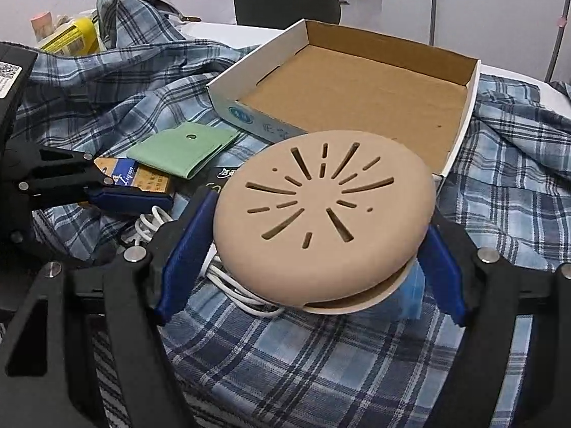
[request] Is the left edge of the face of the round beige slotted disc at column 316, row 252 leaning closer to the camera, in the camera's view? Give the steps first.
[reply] Normal (right, down, forward): [-0.26, -0.66, -0.70]
Result: Nope
